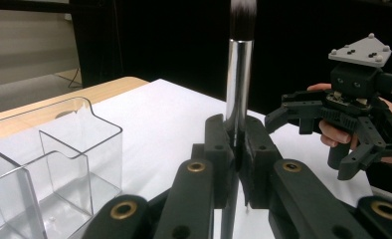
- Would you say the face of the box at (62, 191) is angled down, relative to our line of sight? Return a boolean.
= true
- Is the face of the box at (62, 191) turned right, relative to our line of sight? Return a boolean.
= true
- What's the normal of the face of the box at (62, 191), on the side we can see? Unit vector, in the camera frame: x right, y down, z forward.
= [0.87, 0.38, -0.33]
